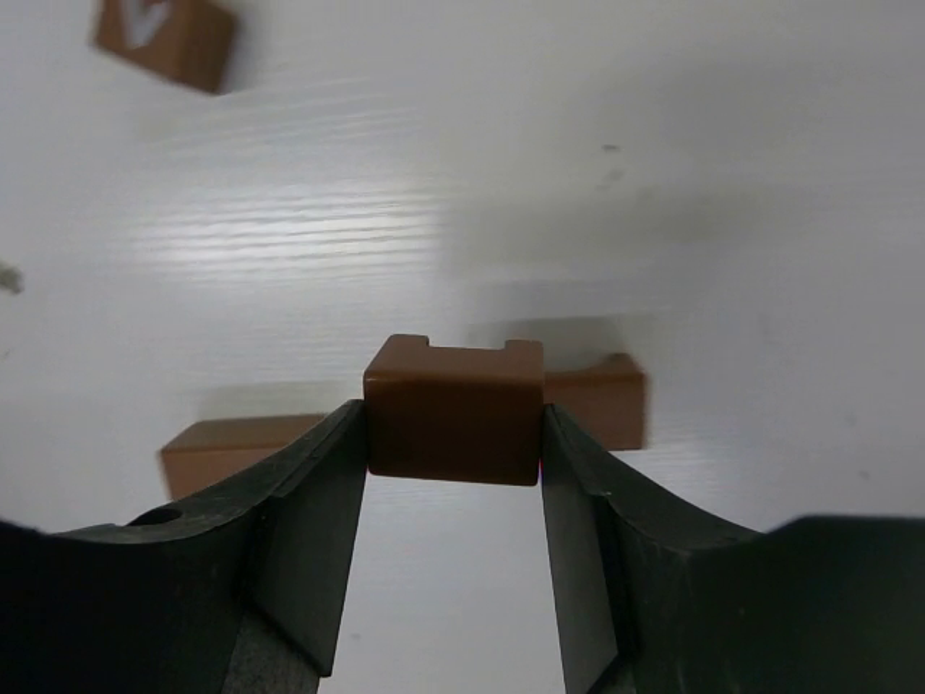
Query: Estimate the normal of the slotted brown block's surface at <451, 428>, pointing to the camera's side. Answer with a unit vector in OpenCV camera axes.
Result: (-0.09, 0.29, -0.95)
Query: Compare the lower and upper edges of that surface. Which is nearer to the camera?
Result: upper
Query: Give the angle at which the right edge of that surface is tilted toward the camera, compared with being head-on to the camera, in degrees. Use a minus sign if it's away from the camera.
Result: 7
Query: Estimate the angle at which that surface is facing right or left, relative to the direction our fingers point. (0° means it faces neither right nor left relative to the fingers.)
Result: 4 deg left
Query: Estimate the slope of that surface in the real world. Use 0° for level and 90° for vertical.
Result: 2 deg
